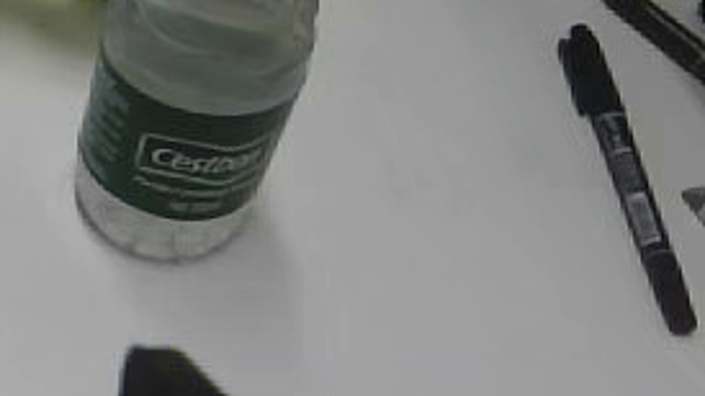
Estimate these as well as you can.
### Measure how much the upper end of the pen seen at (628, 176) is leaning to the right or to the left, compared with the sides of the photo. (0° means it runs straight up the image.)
21 degrees to the left.

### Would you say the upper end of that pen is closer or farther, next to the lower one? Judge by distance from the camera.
Farther.

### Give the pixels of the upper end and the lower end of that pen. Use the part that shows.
(571, 27) and (687, 333)

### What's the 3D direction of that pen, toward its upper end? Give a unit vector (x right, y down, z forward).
(-0.13, -0.79, 0.60)

